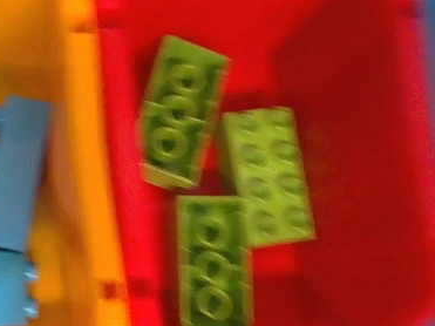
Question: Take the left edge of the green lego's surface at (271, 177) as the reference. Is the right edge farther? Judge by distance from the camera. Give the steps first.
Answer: Normal (right, down, forward): x=0.40, y=-0.24, z=-0.88
Result: Yep.

